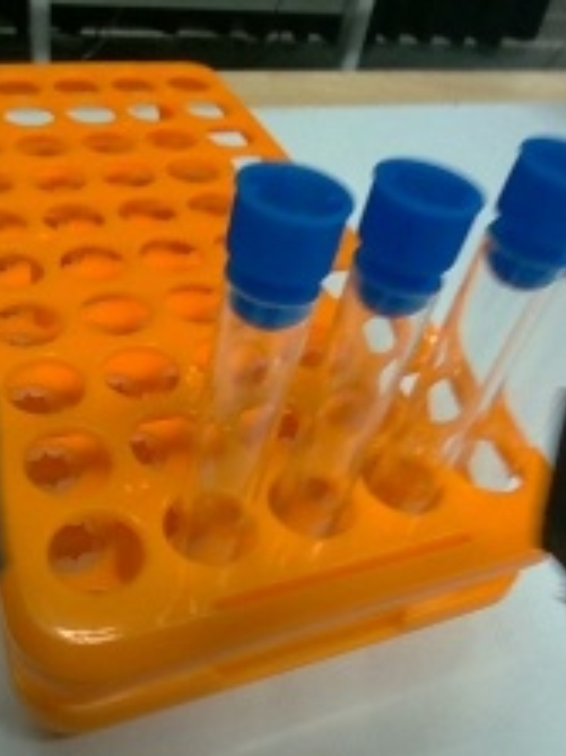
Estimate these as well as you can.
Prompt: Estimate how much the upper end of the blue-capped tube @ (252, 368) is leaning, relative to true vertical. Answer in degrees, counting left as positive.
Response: 0

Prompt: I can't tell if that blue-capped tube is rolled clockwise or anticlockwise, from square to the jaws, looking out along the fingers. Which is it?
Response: clockwise

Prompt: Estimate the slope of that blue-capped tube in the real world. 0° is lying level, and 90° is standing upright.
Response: 88 degrees

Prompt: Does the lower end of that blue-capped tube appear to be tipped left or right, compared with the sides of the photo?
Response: left

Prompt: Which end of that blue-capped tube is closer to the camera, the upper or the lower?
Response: upper

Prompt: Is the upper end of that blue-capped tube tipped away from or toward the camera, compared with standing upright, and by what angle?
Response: 2 degrees toward

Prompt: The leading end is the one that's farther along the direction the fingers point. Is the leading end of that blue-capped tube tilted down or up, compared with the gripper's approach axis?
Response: down

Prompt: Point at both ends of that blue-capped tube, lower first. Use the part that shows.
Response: (205, 562) and (301, 166)

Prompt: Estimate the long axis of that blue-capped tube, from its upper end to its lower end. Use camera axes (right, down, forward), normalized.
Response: (-0.20, 0.69, 0.69)

